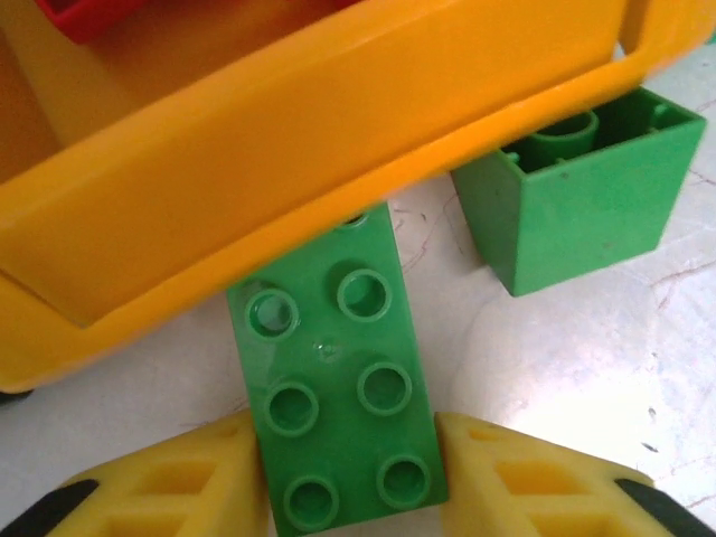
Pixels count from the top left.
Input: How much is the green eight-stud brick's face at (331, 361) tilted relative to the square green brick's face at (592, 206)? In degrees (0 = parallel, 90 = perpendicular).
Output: 43 deg
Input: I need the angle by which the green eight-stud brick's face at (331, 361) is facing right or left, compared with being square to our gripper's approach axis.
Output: Right by 2 deg
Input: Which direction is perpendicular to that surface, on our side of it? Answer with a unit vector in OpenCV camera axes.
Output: x=0.05, y=-0.01, z=-1.00
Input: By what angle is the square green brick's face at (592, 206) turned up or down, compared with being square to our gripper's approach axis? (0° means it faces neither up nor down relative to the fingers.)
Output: Down by 16 deg
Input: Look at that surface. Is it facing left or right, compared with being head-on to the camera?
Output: Right
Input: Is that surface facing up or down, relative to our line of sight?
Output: Down
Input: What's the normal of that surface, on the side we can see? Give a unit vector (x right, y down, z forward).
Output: x=0.20, y=0.66, z=-0.73
